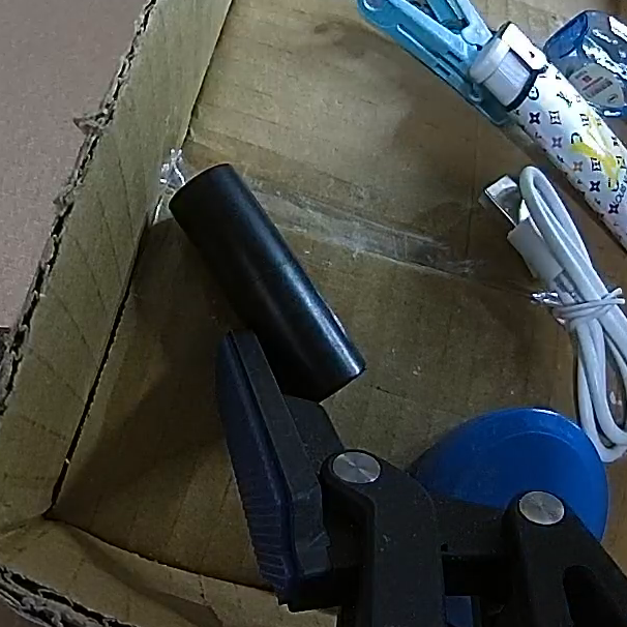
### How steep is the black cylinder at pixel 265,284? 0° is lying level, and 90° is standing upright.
1 degree.

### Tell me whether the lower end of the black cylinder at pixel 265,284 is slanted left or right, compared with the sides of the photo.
Right.

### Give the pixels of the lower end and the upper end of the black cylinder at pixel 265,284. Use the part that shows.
333,392 and 195,176

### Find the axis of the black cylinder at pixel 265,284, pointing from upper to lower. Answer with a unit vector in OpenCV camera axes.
x=0.55, y=0.84, z=-0.04

